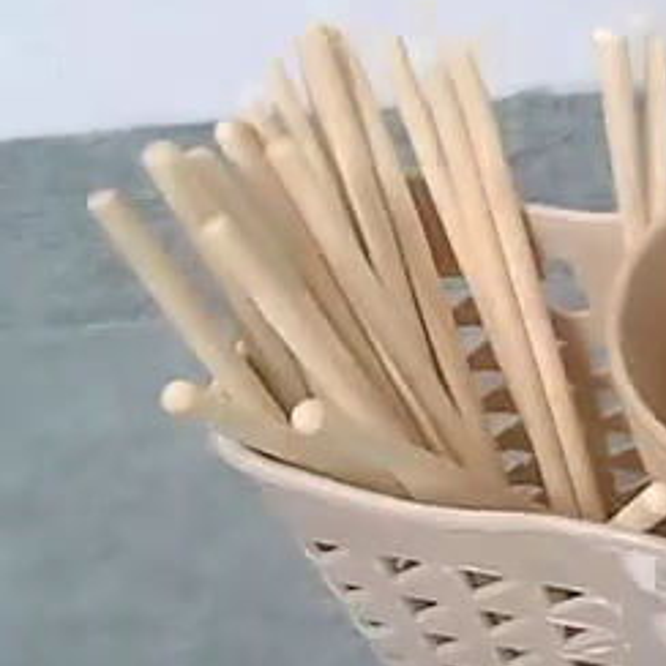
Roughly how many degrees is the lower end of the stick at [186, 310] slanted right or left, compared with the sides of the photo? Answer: right by 37 deg
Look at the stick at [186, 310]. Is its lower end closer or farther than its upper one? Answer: farther
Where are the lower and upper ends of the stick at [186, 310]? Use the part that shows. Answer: [269, 419] and [98, 192]
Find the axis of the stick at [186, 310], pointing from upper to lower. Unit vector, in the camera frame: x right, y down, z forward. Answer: (0.45, 0.76, 0.48)
